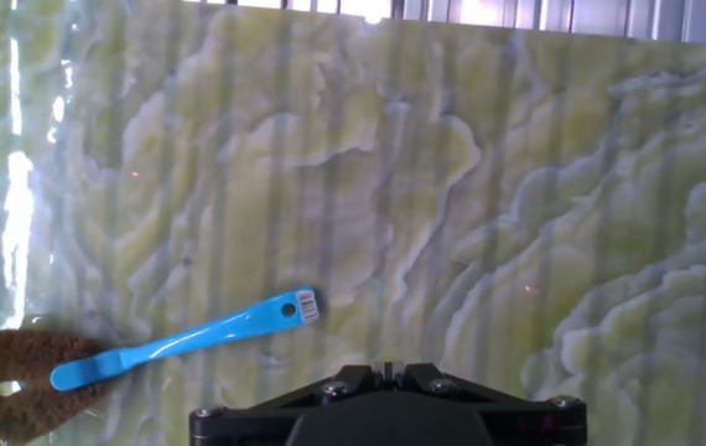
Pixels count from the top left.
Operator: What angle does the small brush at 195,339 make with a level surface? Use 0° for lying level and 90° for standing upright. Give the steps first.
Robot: Ends: left 50,381; right 317,302
Axis, right to left (right, down, forward): [-0.96, 0.28, 0.07]
Up: [-0.11, 0.06, -0.99]
Result: 3 degrees.
